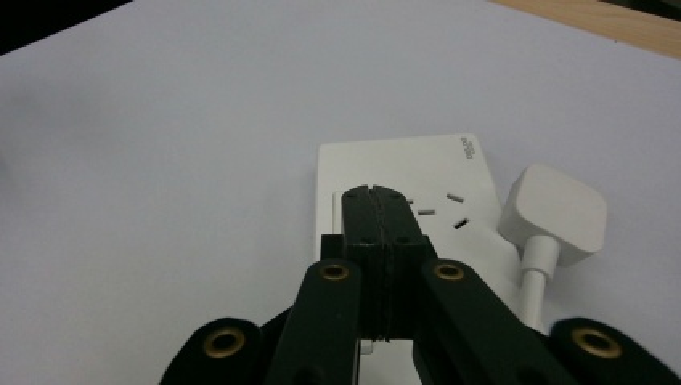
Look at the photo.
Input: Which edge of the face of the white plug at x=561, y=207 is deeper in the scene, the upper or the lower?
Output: The upper edge
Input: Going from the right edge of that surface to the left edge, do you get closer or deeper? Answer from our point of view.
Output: Closer
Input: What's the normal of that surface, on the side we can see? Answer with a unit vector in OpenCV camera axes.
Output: (0.13, -0.54, -0.83)
